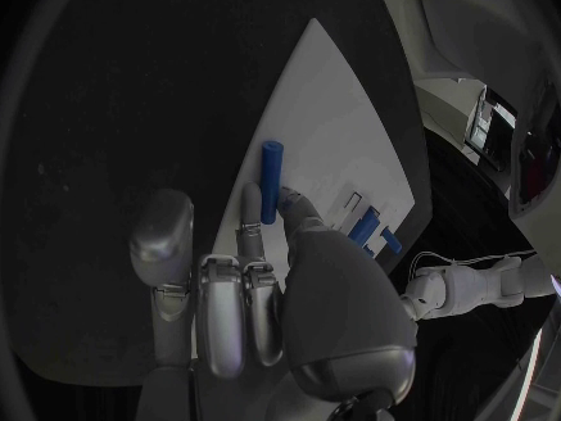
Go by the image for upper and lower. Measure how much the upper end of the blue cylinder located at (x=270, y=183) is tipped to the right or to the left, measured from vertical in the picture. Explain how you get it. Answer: Ends: upper (x=273, y=141); lower (x=267, y=224)
Result: 4° right.
